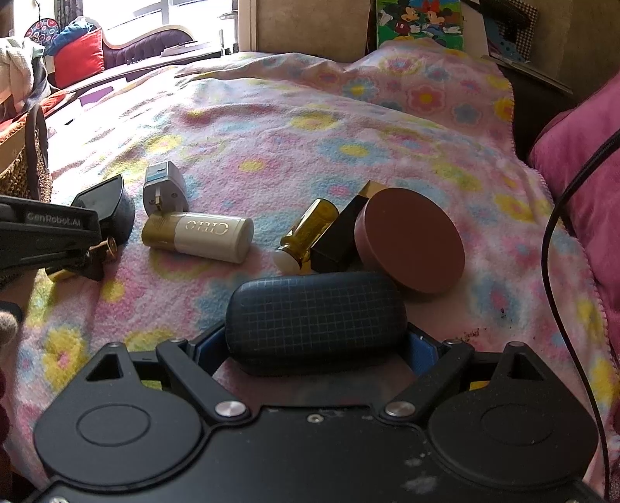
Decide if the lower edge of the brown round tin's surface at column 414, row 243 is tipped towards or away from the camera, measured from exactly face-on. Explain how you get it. Normal (right, down, forward): x=0.26, y=-0.46, z=-0.85
Result: Towards the camera
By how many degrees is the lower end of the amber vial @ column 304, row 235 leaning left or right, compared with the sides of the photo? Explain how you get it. Ends: lower column 280, row 270; upper column 329, row 200
Result: 35° left
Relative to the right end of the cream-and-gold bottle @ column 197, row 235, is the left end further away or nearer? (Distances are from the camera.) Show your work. Ends: left column 142, row 226; right column 251, row 243
Axis, right to left (right, down, forward): x=-0.97, y=-0.16, z=0.21
Result: Further away
